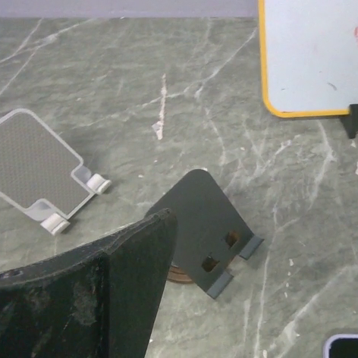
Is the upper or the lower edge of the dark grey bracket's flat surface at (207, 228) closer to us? Upper.
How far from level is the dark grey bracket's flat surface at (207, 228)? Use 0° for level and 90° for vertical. 56°.
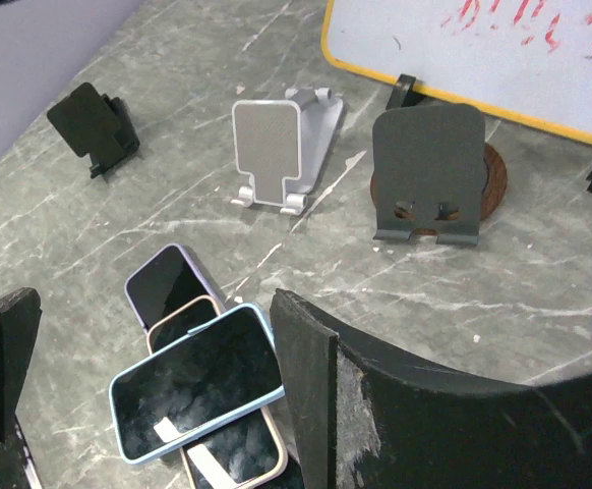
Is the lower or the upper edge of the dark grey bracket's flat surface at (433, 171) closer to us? Upper.
